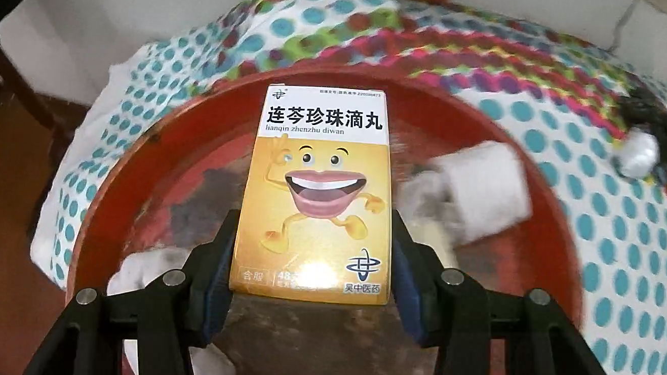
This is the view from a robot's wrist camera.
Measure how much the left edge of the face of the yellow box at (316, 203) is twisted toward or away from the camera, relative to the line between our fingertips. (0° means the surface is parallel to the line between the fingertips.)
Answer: away by 1°
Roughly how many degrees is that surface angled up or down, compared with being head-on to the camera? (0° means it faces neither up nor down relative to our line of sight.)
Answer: up by 19°
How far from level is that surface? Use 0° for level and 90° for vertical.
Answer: 5°
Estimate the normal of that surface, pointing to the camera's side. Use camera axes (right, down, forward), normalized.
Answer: x=0.05, y=-0.37, z=-0.93
